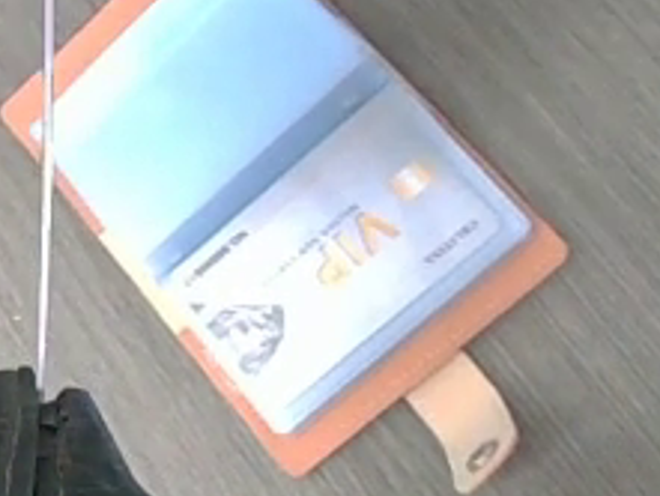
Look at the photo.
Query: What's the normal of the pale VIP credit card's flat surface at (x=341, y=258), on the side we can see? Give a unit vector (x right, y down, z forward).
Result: (-0.17, -0.14, -0.98)
